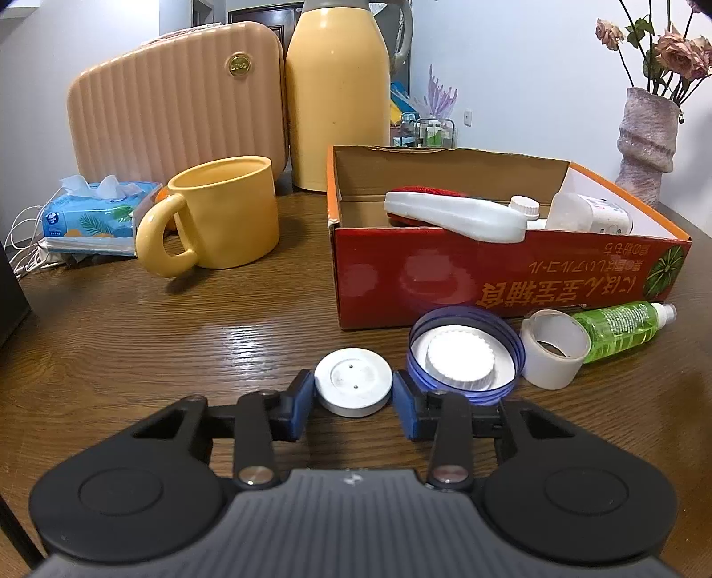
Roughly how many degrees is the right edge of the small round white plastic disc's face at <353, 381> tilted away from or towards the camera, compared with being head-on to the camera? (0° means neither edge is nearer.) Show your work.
Normal (right, down, forward): (0.02, -0.64, -0.77)
Result: 1 deg away
